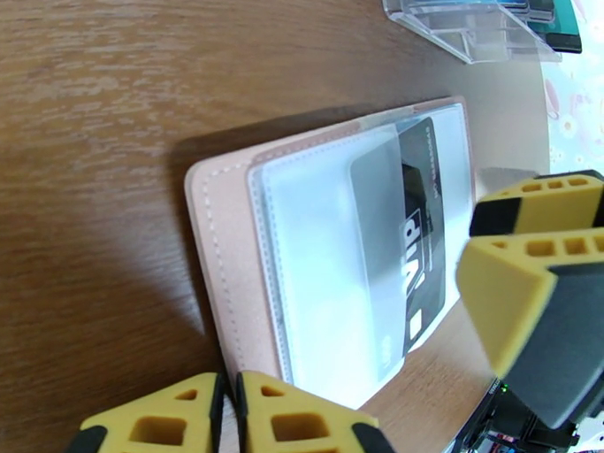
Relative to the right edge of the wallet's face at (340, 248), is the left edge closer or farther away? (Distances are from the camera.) Closer.
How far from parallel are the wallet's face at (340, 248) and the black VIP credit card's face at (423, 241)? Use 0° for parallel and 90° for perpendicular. 2 deg.
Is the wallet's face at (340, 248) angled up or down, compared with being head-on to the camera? Down.
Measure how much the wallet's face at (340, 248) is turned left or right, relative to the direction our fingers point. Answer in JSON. {"direction": "right", "degrees": 35}
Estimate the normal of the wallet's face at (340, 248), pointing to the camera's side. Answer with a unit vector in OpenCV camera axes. x=0.69, y=0.11, z=-0.72
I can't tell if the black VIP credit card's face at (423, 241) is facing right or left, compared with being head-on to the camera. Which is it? Right.
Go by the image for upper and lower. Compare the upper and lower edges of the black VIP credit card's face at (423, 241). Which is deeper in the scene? Lower.
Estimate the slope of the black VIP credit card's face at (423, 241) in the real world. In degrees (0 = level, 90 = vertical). 2 deg.
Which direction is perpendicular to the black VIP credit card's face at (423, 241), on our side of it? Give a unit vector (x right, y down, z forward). x=0.70, y=0.13, z=-0.70
